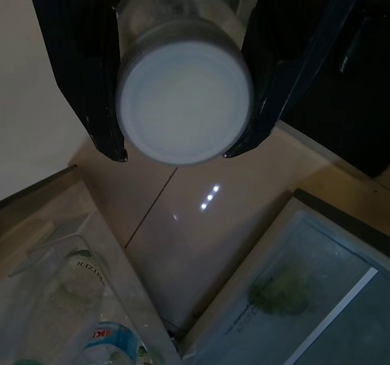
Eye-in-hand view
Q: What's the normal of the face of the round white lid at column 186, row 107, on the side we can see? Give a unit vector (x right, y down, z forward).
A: x=0.13, y=0.62, z=-0.77
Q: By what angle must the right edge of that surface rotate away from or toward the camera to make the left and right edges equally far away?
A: Turn it 7° toward the camera.
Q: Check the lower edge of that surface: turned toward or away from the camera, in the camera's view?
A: Away.
